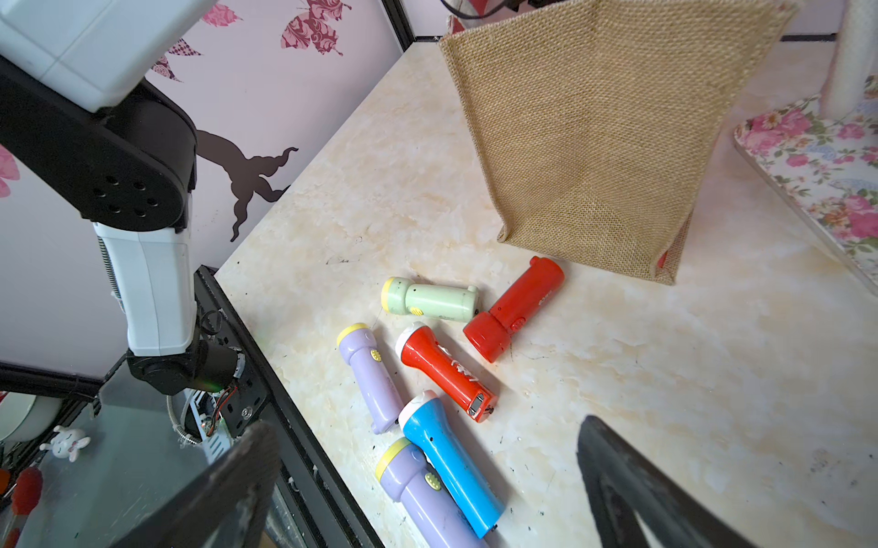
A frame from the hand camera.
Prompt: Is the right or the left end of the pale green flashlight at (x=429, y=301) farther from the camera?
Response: left

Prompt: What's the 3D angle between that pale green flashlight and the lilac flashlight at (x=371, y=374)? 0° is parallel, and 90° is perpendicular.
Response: 42 degrees

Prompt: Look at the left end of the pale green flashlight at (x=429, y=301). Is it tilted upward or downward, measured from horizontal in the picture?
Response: up

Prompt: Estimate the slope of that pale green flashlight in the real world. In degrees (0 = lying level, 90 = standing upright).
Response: 5 degrees

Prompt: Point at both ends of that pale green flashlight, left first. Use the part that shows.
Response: (x=381, y=292) and (x=477, y=310)

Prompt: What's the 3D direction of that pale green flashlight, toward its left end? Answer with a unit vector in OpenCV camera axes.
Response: x=-0.92, y=-0.12, z=0.36

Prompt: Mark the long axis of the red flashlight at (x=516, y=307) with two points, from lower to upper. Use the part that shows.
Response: (x=477, y=350) and (x=556, y=263)

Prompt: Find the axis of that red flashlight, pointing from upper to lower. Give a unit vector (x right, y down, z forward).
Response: x=-0.72, y=0.67, z=-0.18

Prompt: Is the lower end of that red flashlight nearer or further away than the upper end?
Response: nearer

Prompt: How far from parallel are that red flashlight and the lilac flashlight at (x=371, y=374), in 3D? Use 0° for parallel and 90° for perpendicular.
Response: 80 degrees

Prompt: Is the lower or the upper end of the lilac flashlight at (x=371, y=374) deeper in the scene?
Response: upper

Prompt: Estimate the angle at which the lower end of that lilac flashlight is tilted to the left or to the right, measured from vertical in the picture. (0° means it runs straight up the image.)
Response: 23 degrees right

